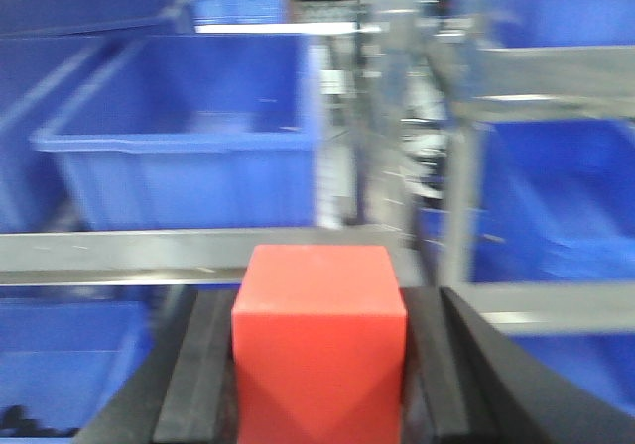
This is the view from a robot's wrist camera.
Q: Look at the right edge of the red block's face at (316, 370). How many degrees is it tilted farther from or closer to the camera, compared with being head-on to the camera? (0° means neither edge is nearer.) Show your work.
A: Normal (right, down, forward): [0.04, 0.39, -0.92]
Result: 3 degrees farther
